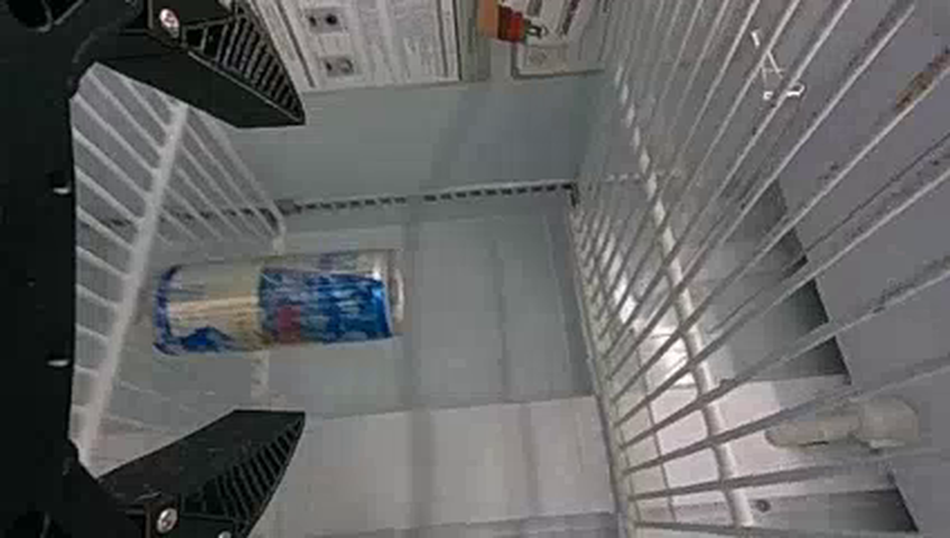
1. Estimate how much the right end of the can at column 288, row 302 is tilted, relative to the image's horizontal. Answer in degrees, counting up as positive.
5
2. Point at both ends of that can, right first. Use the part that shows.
column 402, row 292 and column 153, row 314
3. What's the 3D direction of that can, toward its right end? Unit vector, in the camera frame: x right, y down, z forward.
x=1.00, y=-0.09, z=-0.02
